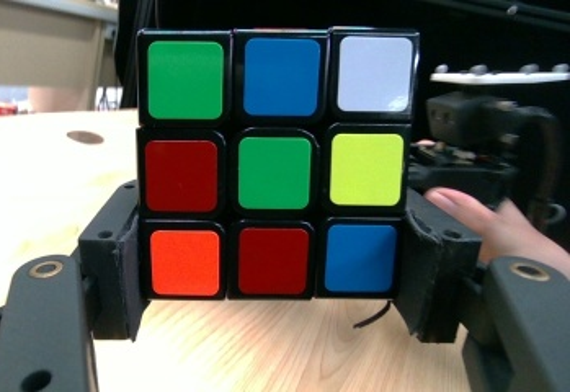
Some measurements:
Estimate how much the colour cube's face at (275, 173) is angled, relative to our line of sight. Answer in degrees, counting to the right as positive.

7

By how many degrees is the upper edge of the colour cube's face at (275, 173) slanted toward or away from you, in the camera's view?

6 degrees toward me

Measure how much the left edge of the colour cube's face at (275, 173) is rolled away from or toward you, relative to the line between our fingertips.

2 degrees away from me

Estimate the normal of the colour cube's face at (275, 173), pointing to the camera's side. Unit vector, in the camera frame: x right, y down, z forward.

[0.14, 0.17, -0.98]

